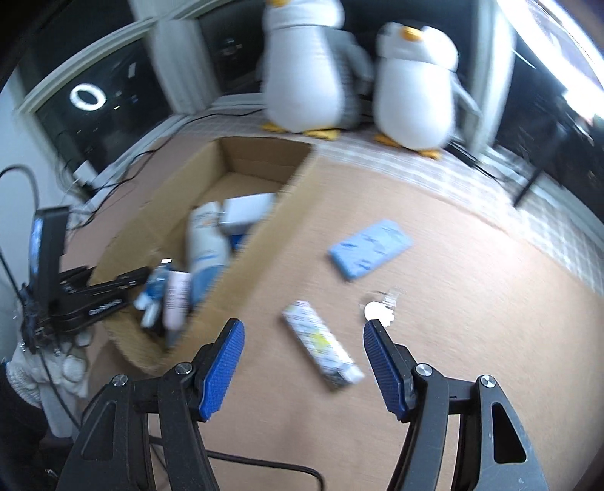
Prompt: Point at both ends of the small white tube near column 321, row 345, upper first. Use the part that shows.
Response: column 292, row 303 and column 352, row 387

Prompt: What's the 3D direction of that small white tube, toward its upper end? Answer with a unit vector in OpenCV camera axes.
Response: [-0.54, -0.65, 0.53]

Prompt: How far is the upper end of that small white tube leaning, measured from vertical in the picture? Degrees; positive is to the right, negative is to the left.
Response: -35

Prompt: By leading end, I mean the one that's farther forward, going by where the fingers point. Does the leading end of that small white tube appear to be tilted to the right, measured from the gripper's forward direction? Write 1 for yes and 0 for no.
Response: 0

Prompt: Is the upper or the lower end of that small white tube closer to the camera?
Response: the lower end

